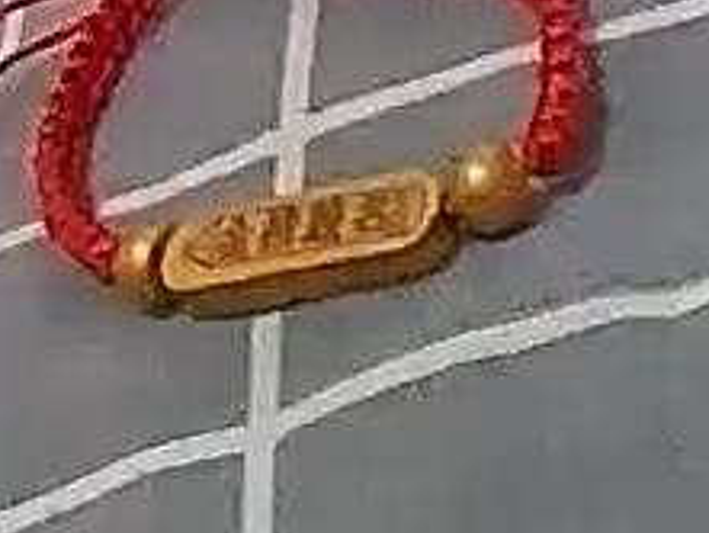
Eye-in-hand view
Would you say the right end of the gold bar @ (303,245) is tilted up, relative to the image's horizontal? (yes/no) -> Yes
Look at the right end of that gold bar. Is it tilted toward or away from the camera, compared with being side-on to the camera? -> Toward
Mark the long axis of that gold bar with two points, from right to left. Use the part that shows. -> (451,218) and (157,276)
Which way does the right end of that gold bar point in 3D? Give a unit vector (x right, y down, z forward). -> [0.88, -0.14, -0.45]
